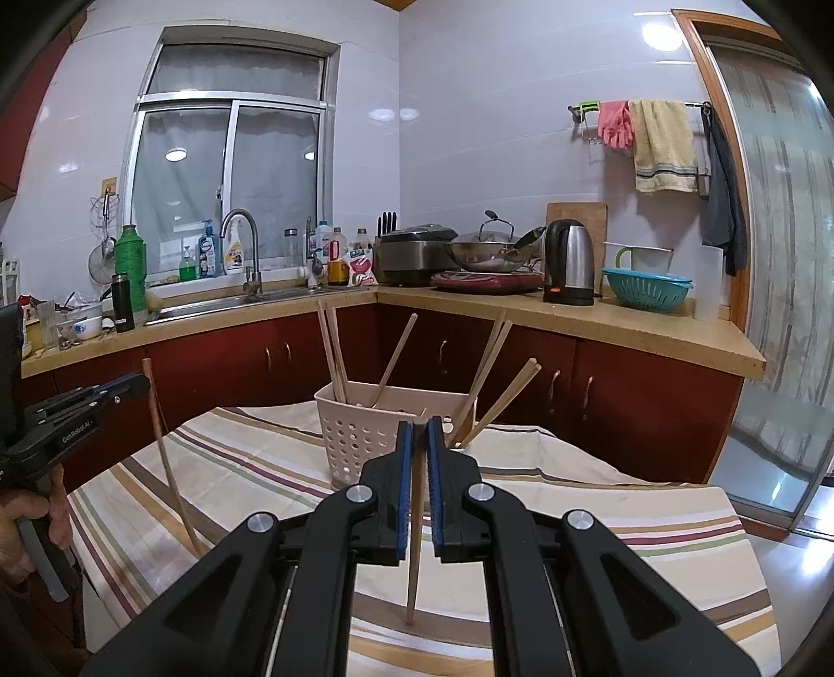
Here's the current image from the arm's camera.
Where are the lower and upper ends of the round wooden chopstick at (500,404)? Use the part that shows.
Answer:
(461,446) and (538,361)
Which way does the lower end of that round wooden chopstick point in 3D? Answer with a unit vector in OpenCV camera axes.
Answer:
[-0.36, 0.71, 0.61]
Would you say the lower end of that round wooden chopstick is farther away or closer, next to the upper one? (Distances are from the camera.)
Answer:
farther away
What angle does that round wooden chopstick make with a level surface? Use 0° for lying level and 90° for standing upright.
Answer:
56 deg
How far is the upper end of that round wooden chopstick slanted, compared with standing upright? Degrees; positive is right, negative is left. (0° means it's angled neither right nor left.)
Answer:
30
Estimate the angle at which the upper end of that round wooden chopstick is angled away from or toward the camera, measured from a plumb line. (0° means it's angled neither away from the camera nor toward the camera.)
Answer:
20 deg toward the camera
